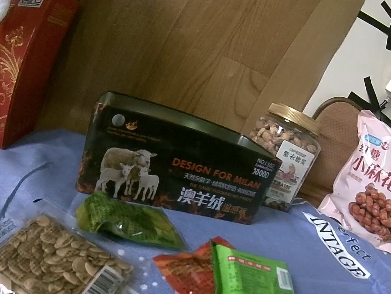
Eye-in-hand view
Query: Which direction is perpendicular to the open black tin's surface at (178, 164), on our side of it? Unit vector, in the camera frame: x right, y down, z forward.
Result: x=0.24, y=0.29, z=-0.93
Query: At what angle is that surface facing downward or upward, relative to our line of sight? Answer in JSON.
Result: {"direction": "down", "degrees": 21}
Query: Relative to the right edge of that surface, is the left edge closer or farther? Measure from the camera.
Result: Closer
